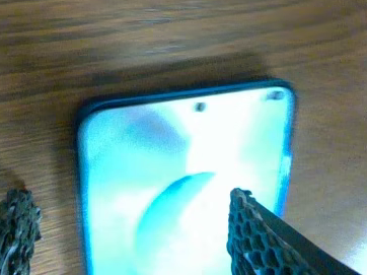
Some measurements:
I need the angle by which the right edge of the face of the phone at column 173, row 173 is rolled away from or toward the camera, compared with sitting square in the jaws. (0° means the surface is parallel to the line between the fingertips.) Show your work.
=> Normal (right, down, forward): x=0.43, y=0.38, z=-0.82
Line between the fingertips: x=0.99, y=0.00, z=0.14
Result: 18° away
